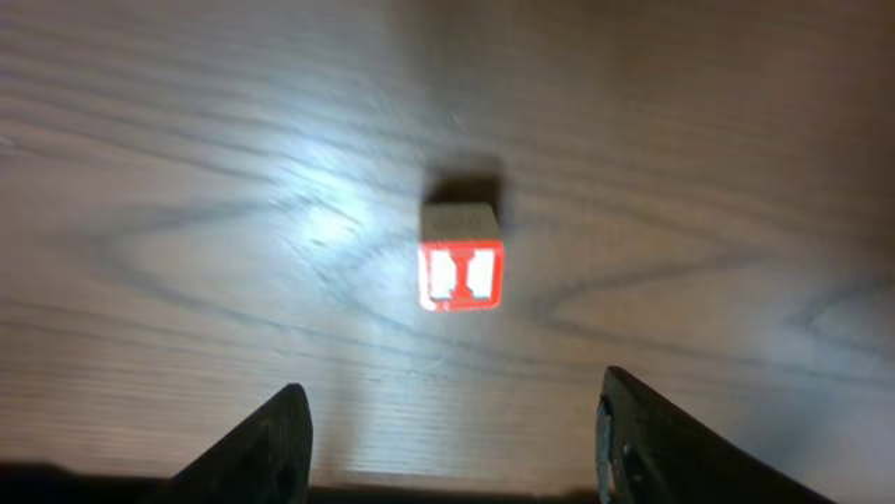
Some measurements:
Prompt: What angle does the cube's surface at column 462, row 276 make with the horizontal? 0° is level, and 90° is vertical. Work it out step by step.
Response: Normal (right, down, forward): [0.08, 0.53, -0.84]
Up: [0.07, 0.52, -0.85]
Result: 1°

